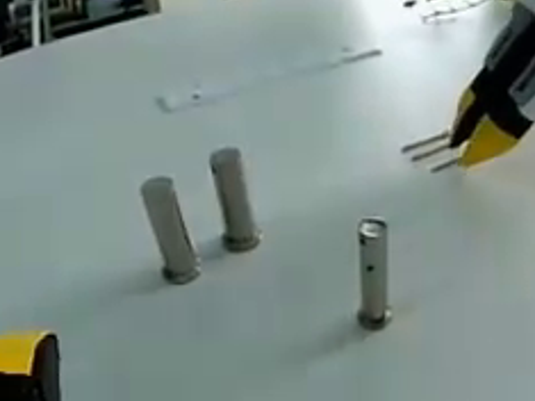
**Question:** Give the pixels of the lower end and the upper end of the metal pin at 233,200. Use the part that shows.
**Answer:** 244,251 and 223,148

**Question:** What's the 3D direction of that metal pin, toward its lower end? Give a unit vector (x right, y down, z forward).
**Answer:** [0.13, 0.83, 0.54]

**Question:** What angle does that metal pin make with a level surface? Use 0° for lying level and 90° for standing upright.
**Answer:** 89 deg

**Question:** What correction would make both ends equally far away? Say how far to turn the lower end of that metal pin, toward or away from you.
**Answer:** turn it toward me by 32 deg

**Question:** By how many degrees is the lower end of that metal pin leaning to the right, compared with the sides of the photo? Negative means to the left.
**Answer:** 12

